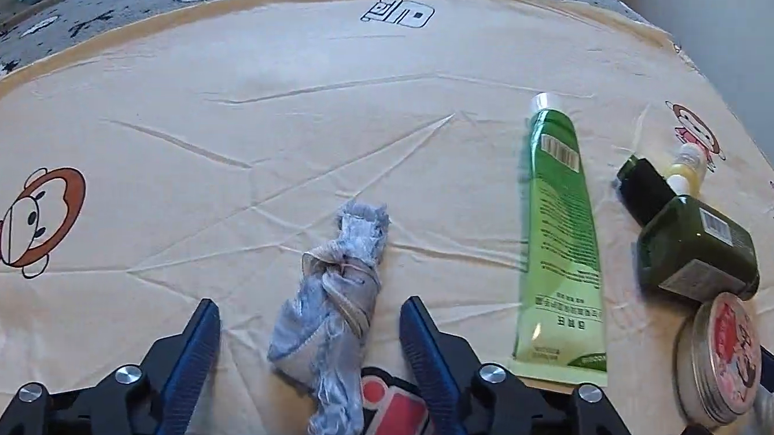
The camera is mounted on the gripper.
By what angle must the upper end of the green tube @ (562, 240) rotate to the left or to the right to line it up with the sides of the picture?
Turn it 3° right

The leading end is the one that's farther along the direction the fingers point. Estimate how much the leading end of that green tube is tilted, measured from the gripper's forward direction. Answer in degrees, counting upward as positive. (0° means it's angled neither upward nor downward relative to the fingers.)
43

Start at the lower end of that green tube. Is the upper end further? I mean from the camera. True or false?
True

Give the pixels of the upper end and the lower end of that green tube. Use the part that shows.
(539, 94) and (556, 387)

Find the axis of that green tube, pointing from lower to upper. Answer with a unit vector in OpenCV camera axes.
[0.20, -0.81, 0.55]

